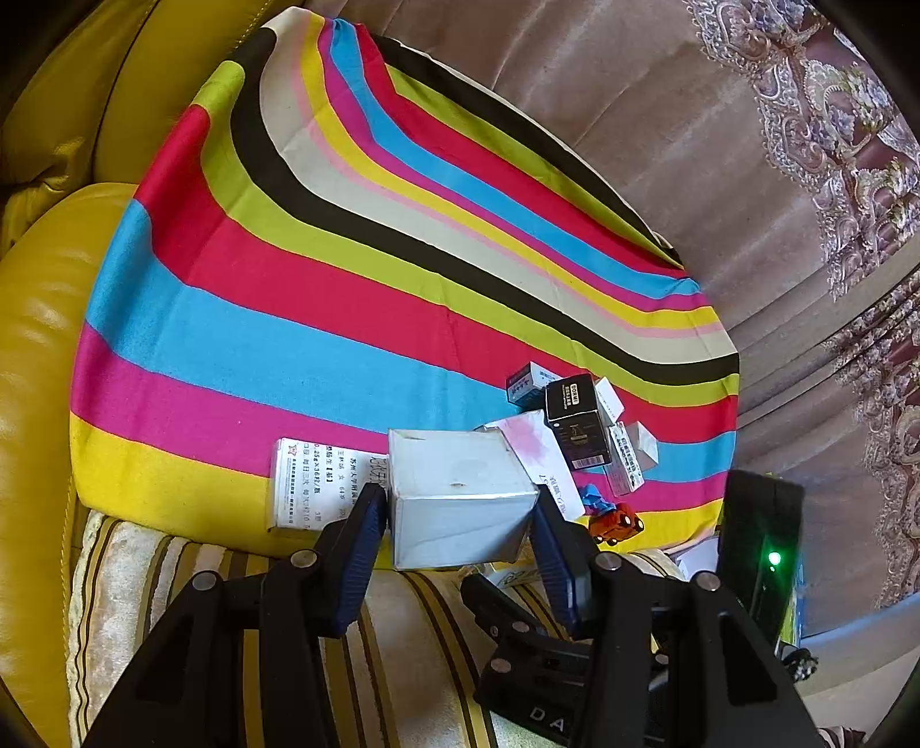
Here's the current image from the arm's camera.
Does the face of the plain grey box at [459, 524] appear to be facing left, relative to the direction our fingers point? No
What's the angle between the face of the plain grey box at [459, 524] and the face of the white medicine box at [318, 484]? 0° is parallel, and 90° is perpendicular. 55 degrees
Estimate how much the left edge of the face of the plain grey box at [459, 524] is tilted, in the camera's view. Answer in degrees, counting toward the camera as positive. 13
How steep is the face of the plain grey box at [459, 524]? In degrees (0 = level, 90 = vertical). 55 degrees
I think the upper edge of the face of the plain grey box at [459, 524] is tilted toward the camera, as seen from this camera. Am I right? Yes
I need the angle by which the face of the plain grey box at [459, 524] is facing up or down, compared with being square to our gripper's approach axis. Down by 7 degrees
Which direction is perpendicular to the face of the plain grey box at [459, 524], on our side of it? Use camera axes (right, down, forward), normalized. [0.16, 0.32, -0.93]
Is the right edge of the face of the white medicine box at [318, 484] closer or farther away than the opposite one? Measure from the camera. Farther away
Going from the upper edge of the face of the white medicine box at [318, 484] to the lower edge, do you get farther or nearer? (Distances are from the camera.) Nearer
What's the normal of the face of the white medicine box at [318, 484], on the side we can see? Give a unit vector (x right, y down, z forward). [0.56, -0.48, -0.68]
